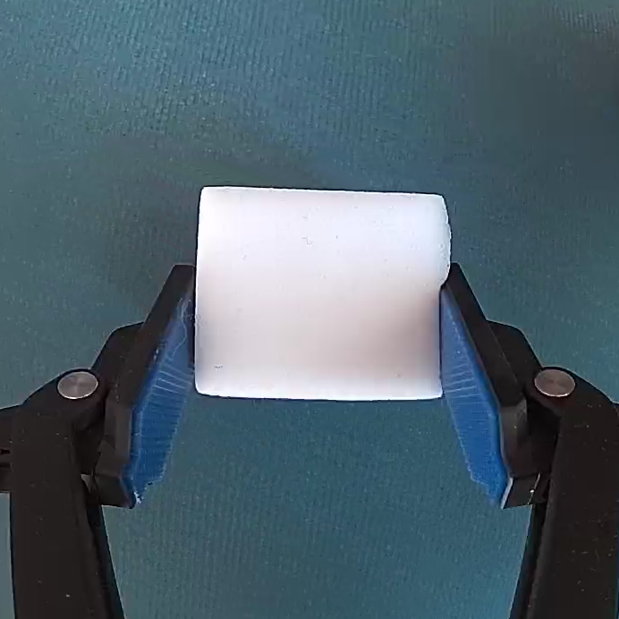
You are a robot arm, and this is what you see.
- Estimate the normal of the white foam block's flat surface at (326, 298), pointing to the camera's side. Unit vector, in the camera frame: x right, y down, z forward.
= (0.10, 0.09, -0.99)
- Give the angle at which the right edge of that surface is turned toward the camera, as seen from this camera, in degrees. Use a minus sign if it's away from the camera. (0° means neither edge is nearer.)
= -7
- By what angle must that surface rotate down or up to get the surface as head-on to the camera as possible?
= Turn it up by 4 deg
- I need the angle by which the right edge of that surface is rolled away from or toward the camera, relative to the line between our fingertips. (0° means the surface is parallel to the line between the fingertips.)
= Away from the camera by 6 deg
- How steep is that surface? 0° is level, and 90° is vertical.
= 2 deg
